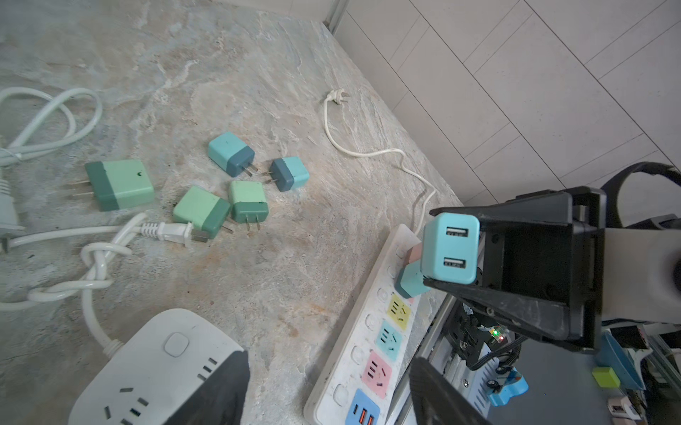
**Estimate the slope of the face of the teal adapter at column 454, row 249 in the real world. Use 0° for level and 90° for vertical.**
46 degrees

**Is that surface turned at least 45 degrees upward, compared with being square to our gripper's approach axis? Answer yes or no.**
no

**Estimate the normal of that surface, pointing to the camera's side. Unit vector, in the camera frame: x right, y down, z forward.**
x=-0.17, y=-0.19, z=-0.97

